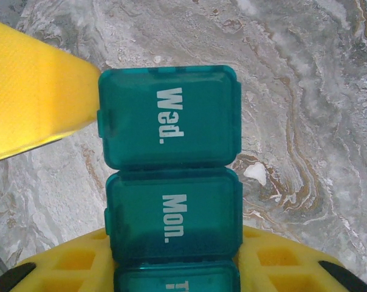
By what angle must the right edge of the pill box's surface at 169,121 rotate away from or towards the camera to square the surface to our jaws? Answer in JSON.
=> {"turn": "away", "degrees": 2}
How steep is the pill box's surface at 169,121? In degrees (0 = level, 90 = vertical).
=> 29°
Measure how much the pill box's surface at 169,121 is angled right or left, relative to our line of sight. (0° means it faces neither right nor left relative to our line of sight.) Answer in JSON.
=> {"direction": "left", "degrees": 3}
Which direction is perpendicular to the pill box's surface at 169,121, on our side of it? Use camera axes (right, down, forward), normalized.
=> (0.00, 0.10, -0.99)
